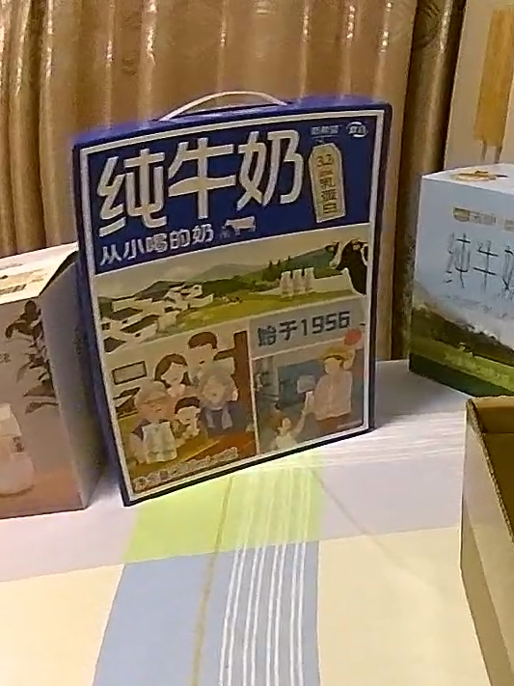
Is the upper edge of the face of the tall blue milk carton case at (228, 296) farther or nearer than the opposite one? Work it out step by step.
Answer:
Normal (right, down, forward): (0.28, 0.34, -0.90)
Result: Nearer
